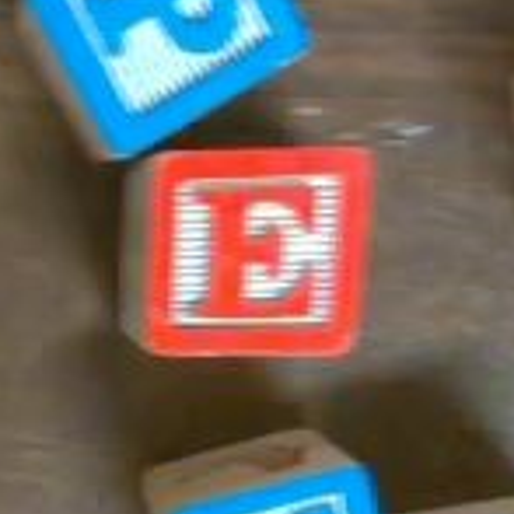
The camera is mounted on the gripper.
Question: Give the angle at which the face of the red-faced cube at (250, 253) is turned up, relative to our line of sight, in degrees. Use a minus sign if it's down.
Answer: -5

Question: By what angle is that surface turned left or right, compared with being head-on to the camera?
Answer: 12 degrees right

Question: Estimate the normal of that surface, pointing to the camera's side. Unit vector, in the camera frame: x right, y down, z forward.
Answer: x=0.22, y=0.09, z=-0.97

